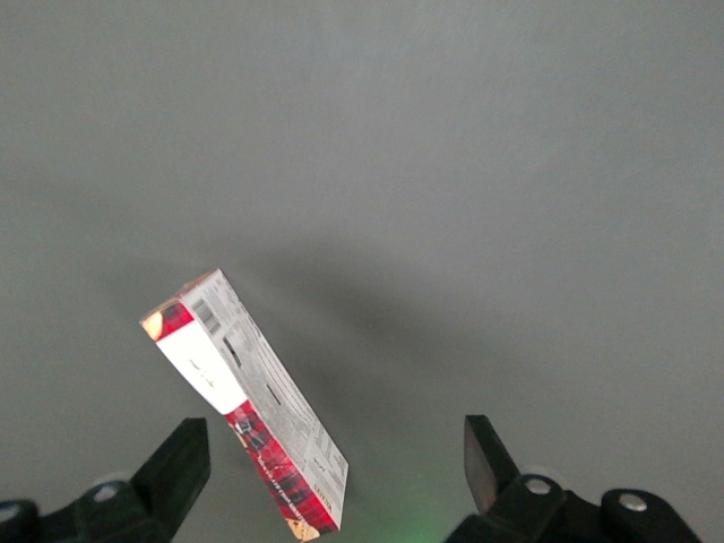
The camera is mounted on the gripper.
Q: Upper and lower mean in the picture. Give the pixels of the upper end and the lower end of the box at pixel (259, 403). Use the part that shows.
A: (180, 288) and (344, 524)
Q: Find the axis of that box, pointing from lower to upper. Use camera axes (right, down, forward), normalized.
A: (-0.50, -0.85, -0.19)
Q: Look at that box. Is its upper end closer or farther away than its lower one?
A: Closer
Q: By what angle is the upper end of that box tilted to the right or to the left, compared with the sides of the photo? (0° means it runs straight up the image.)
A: Left by 35 deg
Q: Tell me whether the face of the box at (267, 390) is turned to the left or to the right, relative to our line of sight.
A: Right
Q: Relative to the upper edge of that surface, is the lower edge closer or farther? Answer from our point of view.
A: Closer
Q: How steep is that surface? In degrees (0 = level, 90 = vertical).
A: 88 deg
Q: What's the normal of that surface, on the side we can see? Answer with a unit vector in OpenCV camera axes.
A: (0.87, -0.46, -0.18)
